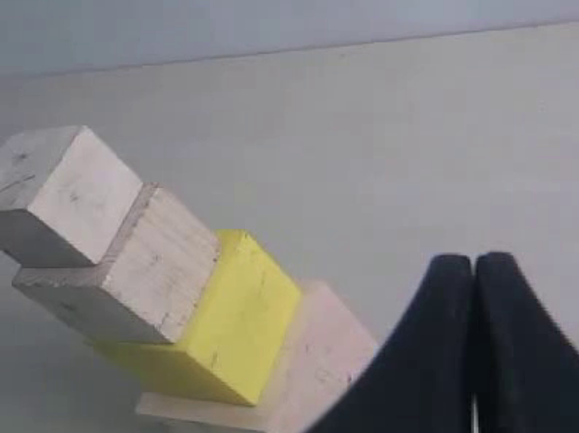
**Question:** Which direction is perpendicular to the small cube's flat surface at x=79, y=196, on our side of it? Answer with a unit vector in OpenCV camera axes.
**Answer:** (0.83, -0.06, -0.55)

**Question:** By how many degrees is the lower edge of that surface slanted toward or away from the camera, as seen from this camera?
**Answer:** toward the camera by 5°

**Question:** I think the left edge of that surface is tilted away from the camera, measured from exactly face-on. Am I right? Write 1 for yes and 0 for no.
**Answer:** 0

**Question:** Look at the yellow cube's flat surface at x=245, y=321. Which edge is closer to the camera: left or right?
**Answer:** the left edge

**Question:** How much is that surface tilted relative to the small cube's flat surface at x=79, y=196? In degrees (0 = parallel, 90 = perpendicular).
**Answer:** 2°

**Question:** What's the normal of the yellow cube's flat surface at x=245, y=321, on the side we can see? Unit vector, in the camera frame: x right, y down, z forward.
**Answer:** (0.82, -0.03, -0.57)

